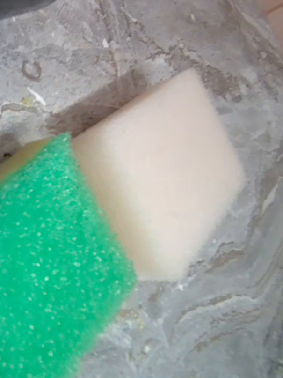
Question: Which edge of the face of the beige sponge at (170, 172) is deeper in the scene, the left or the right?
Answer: the right edge

